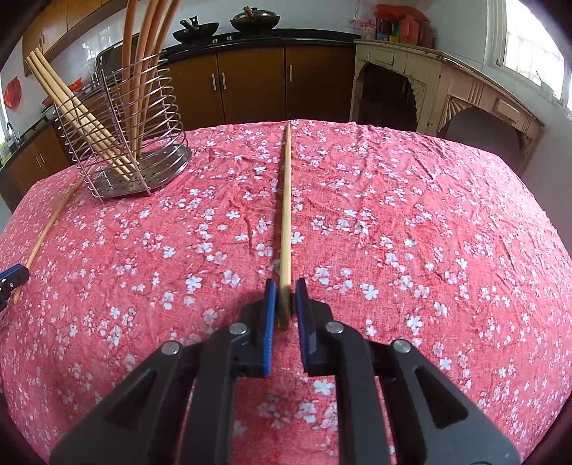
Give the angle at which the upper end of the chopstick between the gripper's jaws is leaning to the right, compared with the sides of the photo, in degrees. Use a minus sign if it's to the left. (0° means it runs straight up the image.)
1
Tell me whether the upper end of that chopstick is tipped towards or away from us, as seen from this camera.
Away.
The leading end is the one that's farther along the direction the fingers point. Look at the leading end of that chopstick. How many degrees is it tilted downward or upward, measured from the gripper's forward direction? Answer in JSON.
{"direction": "up", "degrees": 35}
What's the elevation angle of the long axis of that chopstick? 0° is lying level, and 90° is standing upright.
0 deg.
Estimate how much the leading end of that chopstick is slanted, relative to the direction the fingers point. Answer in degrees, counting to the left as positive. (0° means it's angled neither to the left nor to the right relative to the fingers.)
-1
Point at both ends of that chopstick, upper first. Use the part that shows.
[288, 122] and [284, 330]
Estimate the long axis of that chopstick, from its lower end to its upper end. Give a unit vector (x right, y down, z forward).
[0.02, -0.76, 0.65]
